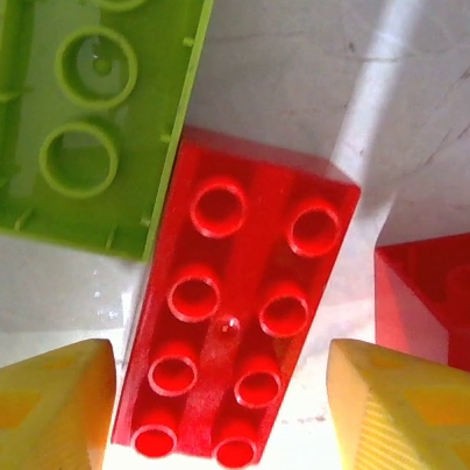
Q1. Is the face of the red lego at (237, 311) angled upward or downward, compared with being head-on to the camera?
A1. down

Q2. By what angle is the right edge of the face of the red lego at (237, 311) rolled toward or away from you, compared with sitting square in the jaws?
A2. 3° away

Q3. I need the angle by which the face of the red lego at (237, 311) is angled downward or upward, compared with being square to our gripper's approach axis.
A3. 10° up

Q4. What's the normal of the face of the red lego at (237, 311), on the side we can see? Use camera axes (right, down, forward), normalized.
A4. x=0.10, y=0.37, z=-0.93

